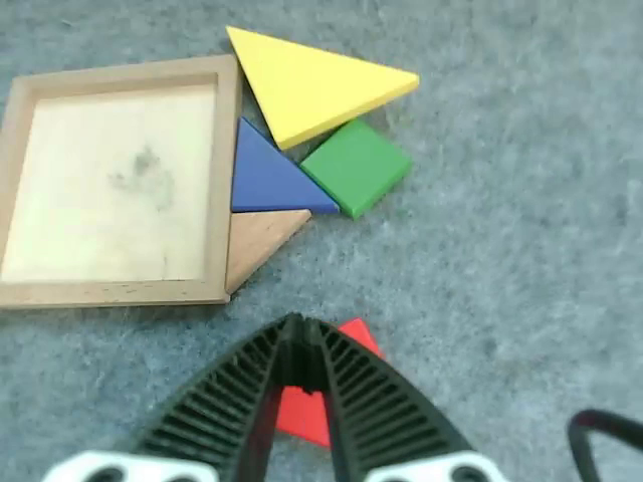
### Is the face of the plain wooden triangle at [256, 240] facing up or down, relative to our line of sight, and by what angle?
18° up

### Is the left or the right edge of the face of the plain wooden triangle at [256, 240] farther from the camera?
left

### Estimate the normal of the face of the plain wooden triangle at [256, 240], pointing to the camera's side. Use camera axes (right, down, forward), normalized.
x=-0.15, y=-0.29, z=-0.95

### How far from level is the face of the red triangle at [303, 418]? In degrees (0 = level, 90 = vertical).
4°

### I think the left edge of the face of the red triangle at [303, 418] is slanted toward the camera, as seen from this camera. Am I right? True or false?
false

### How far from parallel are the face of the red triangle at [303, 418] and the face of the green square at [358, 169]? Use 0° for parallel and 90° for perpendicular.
4°

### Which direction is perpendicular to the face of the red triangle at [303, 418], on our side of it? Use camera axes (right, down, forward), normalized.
x=-0.14, y=-0.37, z=-0.92

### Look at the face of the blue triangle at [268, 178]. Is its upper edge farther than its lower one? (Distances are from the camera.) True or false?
true

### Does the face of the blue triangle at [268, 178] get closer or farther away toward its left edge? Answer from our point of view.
farther away

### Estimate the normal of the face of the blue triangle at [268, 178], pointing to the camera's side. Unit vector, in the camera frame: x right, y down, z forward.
x=-0.18, y=-0.33, z=-0.93

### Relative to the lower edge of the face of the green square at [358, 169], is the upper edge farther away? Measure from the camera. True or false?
true

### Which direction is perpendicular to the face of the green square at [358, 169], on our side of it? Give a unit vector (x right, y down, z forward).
x=-0.15, y=-0.31, z=-0.94

